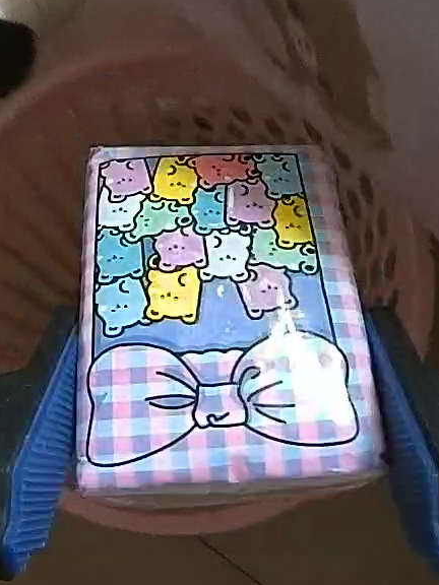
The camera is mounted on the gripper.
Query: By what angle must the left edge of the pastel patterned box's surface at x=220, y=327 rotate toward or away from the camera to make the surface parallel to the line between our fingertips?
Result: turn it away from the camera by 1°
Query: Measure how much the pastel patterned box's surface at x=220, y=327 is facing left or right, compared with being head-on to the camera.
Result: right by 1°
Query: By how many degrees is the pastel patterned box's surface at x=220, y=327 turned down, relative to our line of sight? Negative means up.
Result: -25
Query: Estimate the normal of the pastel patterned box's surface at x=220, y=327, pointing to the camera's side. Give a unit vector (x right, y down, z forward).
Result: [0.01, -0.48, -0.88]
